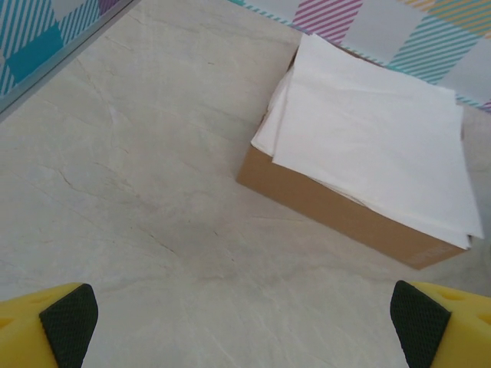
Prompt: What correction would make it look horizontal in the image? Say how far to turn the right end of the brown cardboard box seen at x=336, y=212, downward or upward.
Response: turn it 26° up

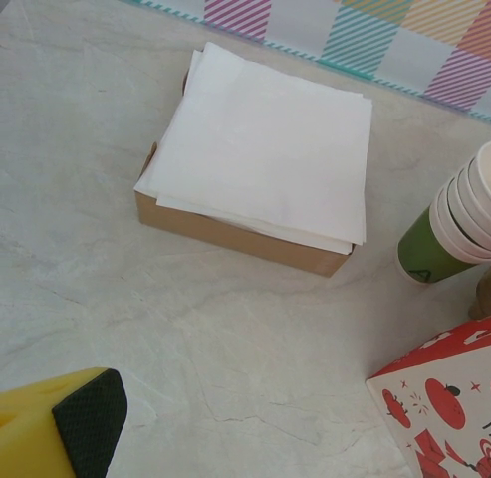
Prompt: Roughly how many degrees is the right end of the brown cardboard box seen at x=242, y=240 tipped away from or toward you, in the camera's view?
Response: 2° away

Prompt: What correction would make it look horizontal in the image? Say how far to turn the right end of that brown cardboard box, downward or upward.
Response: turn it 16° up

